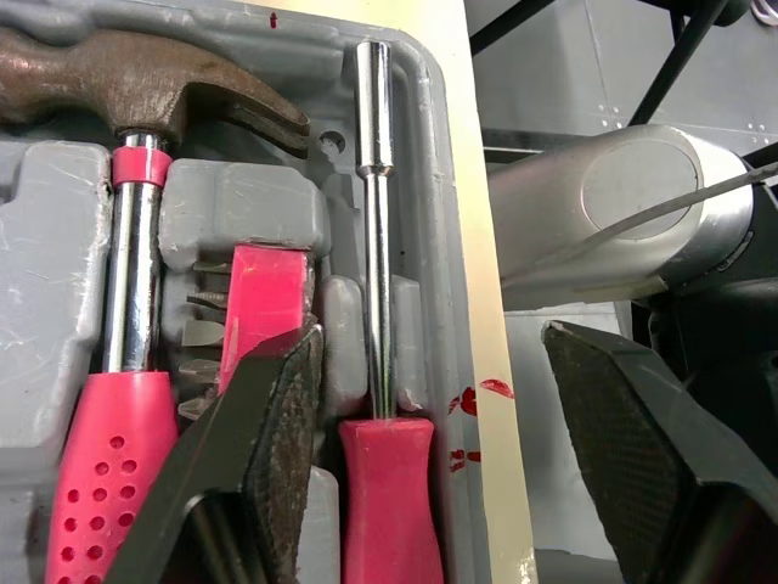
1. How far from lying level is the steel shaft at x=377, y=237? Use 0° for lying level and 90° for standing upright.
4°
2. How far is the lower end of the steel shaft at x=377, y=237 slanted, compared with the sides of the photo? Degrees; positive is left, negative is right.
-2
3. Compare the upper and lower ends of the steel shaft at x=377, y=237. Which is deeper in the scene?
the upper end
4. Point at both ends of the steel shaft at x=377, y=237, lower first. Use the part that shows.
x=382, y=419 and x=371, y=41
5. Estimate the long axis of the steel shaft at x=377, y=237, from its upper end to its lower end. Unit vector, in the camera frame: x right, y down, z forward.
[0.04, 0.98, -0.18]
